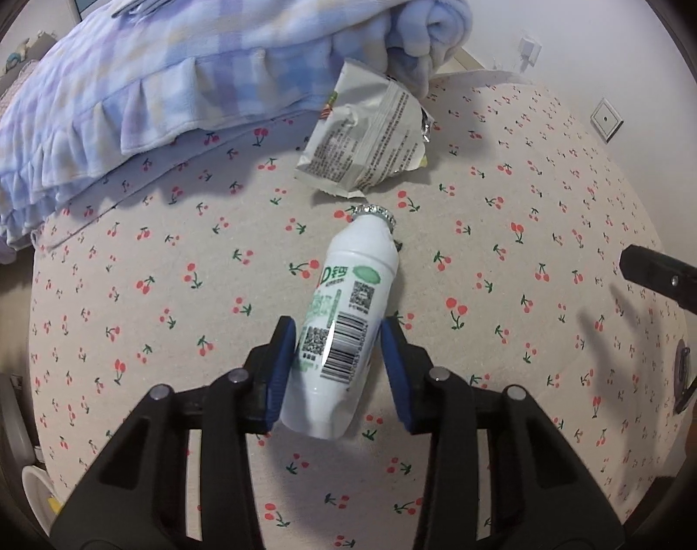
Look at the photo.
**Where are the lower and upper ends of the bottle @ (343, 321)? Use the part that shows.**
(311, 435) and (373, 204)

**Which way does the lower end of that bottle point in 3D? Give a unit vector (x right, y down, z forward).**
x=-0.24, y=0.90, z=-0.36

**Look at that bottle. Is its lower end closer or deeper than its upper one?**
closer

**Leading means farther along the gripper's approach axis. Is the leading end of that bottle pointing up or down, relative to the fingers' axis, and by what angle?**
50° up

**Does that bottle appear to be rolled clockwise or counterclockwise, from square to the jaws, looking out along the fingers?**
clockwise

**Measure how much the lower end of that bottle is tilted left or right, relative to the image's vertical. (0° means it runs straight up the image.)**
15° left

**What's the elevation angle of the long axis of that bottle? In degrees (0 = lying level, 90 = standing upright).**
1°

